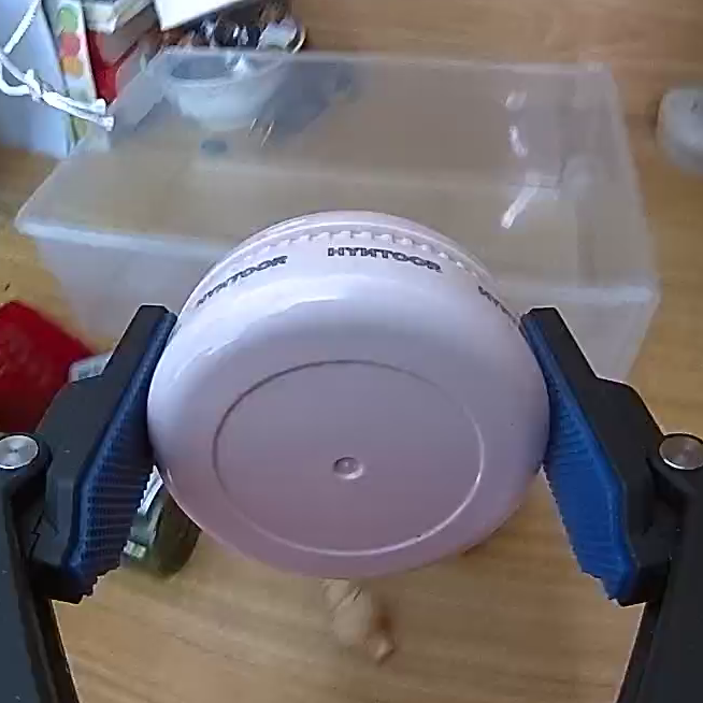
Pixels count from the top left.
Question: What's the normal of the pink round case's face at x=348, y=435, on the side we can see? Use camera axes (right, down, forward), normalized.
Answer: x=0.00, y=0.49, z=-0.87

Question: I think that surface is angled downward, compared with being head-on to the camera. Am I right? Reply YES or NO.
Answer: YES

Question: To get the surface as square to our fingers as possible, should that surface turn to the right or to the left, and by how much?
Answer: Turn it 1° right

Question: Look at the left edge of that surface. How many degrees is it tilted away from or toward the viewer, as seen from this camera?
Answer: 0°

